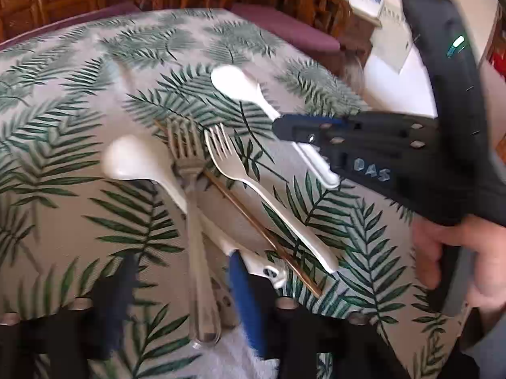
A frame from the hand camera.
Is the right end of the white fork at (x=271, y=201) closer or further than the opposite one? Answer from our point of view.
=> Closer
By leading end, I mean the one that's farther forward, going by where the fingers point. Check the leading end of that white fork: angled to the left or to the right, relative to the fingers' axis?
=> To the left
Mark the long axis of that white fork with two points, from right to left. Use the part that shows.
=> (x=337, y=270) and (x=200, y=136)
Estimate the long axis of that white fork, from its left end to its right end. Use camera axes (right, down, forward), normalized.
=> [0.70, 0.65, -0.30]
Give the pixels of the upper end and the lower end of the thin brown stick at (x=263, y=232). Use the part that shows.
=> (x=204, y=169) and (x=320, y=296)
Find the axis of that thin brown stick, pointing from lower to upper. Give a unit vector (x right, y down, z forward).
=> [-0.69, -0.68, 0.27]
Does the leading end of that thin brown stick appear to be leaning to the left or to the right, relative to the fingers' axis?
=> To the left
